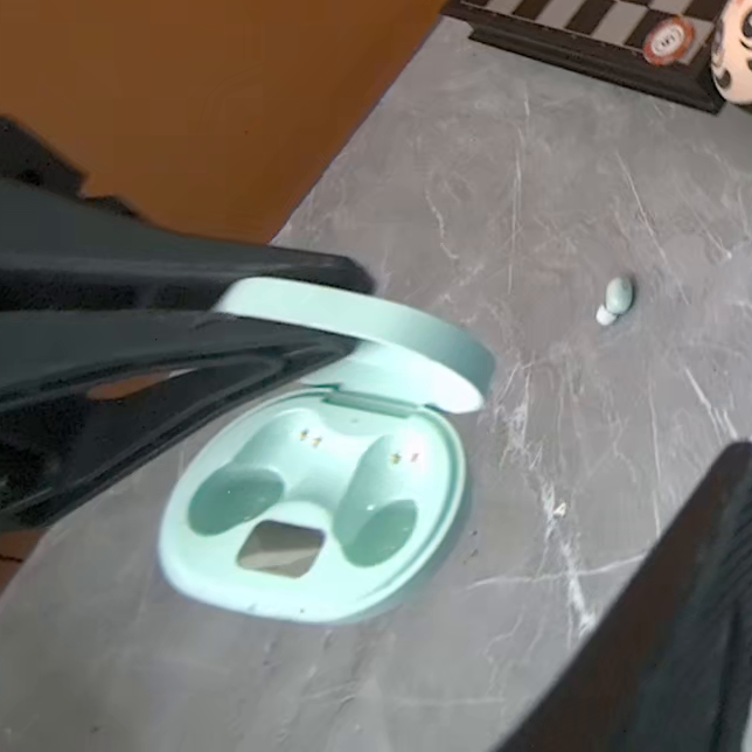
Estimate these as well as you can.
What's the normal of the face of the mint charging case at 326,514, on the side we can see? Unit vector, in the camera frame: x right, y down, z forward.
(-0.41, -0.41, -0.82)
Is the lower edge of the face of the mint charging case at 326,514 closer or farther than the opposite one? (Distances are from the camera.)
Closer.
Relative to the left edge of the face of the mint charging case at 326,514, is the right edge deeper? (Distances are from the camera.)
No.
